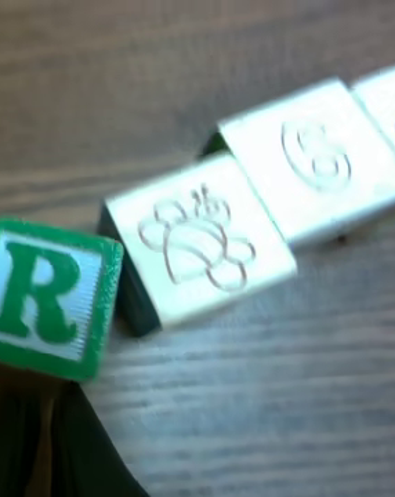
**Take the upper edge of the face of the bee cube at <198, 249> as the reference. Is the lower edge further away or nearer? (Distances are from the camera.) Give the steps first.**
Normal (right, down, forward): (0.26, -0.29, -0.92)
Result: Nearer.

